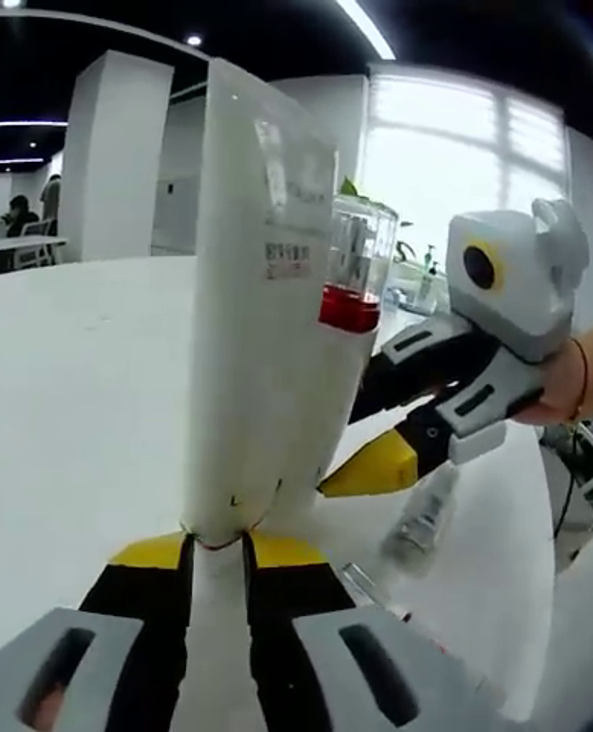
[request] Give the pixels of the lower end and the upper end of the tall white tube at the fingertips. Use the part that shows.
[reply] [229, 548] and [266, 61]
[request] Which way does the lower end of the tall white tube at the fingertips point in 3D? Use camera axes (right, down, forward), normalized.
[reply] [-0.15, 0.91, 0.40]
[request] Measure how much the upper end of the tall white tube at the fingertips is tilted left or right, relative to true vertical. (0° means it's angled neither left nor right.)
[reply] left by 5 deg
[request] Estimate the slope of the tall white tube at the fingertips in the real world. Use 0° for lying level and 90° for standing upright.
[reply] 85 deg
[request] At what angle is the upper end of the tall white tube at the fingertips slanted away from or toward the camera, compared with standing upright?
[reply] 0 deg
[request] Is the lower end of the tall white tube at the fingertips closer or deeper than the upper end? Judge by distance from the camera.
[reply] deeper
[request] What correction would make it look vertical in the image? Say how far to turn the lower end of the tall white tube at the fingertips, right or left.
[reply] turn it right by 4 deg
